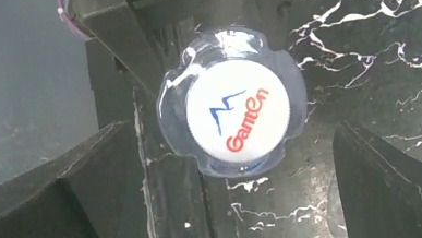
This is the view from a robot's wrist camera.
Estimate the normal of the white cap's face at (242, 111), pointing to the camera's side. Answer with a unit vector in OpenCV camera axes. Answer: (-0.05, 0.11, -0.99)
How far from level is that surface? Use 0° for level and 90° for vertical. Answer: 27°
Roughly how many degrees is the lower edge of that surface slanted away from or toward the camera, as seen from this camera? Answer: Away from the camera by 6°
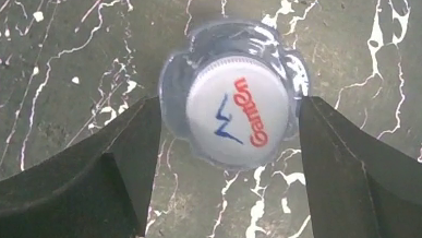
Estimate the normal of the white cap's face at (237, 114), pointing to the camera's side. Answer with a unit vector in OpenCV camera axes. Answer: (0.04, 0.25, -0.97)
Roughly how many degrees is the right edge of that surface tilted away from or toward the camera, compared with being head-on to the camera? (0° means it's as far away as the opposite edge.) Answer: Away from the camera by 5°
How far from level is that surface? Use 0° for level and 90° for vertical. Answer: 4°
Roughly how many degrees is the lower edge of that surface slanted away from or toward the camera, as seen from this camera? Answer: Away from the camera by 14°
